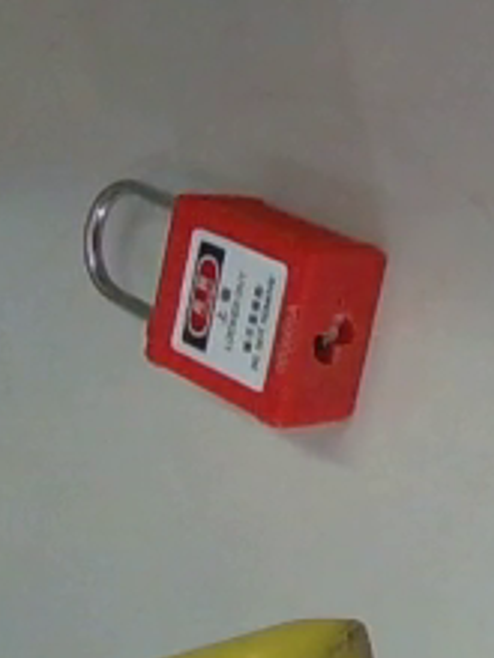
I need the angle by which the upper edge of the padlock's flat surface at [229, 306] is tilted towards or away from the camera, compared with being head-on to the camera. 2° towards.
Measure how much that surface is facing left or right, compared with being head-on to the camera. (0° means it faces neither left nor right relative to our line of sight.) 52° left.
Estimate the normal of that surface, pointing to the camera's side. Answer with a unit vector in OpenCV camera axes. [-0.78, 0.03, -0.63]
